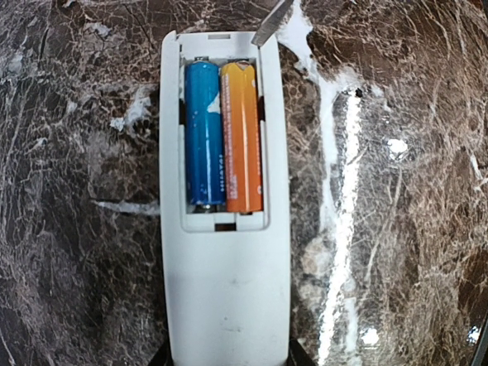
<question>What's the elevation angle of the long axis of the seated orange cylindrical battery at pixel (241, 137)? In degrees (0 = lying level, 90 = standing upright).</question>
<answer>0°</answer>
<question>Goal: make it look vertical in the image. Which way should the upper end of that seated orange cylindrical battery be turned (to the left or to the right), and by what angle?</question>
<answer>Turn it 4° to the right</answer>
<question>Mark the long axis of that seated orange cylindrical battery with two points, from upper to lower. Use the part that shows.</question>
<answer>(236, 61) and (245, 212)</answer>
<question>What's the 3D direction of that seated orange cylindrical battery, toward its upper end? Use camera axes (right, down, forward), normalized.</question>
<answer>(-0.05, -1.00, 0.05)</answer>
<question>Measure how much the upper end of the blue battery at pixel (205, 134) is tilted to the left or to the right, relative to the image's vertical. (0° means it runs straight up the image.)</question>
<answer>3° to the left</answer>
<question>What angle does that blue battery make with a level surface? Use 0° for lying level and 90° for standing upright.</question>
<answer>0°</answer>
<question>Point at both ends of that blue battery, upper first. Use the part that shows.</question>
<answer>(201, 61) and (209, 207)</answer>
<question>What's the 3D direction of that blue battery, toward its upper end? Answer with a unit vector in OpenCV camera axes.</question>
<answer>(-0.07, -1.00, 0.05)</answer>
